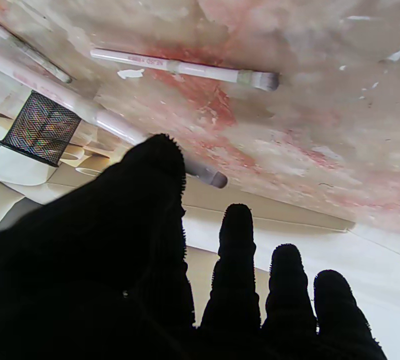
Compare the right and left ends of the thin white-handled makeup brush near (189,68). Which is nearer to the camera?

right

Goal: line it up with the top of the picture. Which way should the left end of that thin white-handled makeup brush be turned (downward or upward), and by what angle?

turn it down by 9 degrees

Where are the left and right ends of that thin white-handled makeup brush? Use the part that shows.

(90,52) and (279,83)

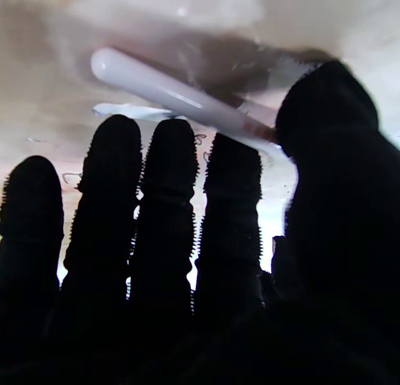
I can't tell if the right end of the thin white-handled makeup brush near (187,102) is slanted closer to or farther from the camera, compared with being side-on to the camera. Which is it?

farther

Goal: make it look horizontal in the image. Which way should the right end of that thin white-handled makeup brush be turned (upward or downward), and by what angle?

turn it up by 26 degrees

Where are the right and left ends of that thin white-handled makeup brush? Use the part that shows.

(281,148) and (92,55)

